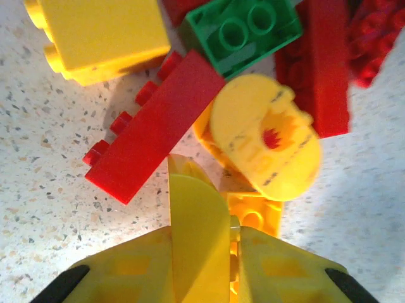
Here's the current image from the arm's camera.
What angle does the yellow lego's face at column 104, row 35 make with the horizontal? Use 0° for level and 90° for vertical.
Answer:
0°
